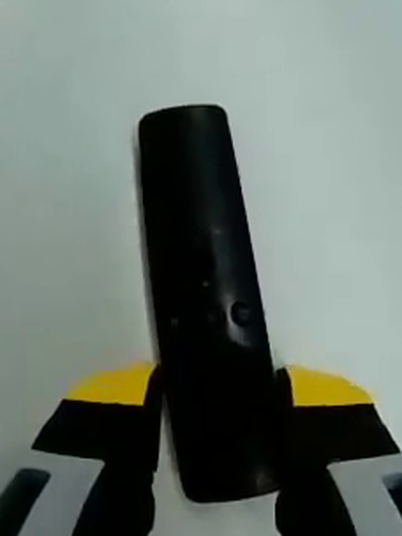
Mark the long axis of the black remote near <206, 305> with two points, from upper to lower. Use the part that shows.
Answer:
<178, 107> and <239, 499>
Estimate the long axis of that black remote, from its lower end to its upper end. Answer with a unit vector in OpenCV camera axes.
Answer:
x=-0.14, y=-0.96, z=0.25
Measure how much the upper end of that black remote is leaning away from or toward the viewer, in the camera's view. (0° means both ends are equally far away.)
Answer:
Away by 12 degrees
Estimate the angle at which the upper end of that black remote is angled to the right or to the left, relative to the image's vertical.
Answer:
Left by 9 degrees
